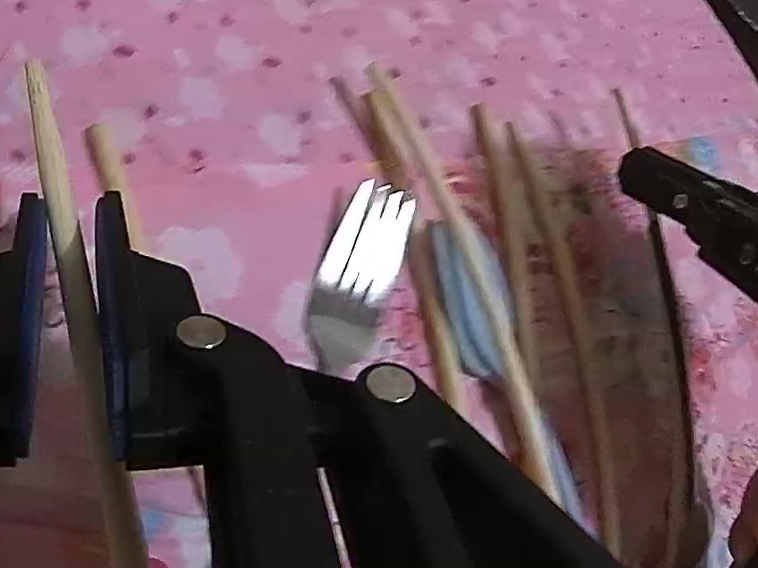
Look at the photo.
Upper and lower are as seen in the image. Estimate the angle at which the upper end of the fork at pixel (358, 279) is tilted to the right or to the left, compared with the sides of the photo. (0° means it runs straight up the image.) 19 deg right
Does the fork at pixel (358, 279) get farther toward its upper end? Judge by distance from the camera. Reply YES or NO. YES
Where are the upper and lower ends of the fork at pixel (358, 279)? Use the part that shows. (389, 183) and (323, 372)
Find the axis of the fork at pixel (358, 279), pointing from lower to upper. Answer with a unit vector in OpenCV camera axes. [0.25, -0.83, 0.49]
